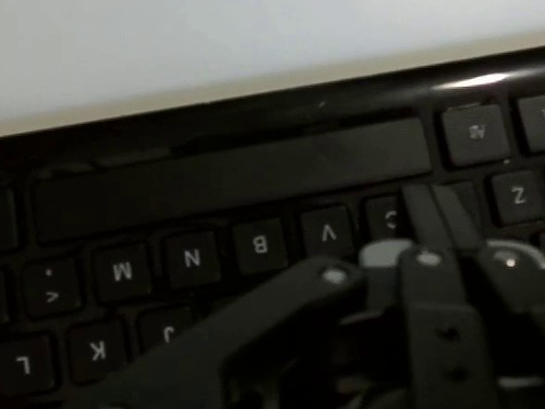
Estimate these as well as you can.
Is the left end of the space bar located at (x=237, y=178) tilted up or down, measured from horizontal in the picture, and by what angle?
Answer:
11° down
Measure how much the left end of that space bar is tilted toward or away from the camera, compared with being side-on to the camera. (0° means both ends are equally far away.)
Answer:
1° toward the camera
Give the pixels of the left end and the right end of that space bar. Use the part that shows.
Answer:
(x=36, y=216) and (x=427, y=143)
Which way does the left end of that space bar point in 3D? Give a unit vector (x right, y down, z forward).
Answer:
x=-0.98, y=0.19, z=-0.05
